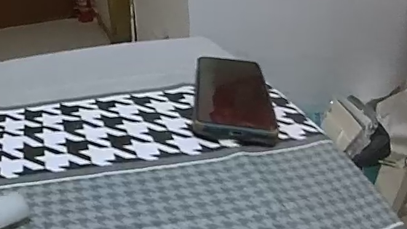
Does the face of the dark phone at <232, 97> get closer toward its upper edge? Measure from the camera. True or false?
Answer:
false
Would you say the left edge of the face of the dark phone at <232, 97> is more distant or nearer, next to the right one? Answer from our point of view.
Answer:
nearer
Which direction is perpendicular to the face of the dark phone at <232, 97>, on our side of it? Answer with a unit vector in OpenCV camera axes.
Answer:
[0.08, -0.87, -0.48]
